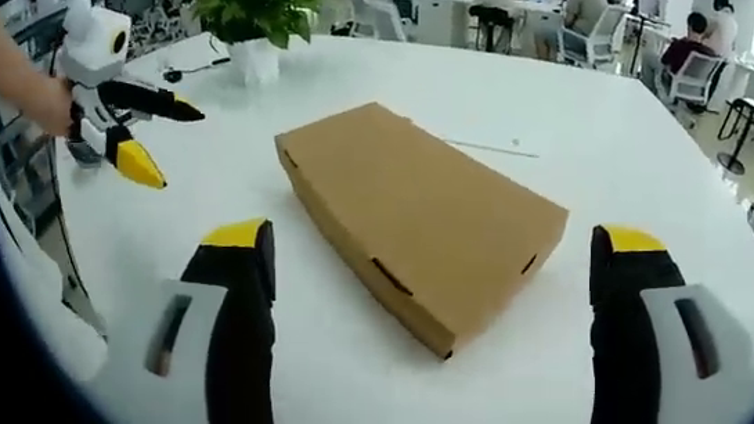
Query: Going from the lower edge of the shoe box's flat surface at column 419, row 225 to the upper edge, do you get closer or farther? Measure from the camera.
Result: farther
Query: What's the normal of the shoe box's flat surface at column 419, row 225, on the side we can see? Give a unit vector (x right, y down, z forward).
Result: [-0.05, -0.69, -0.72]
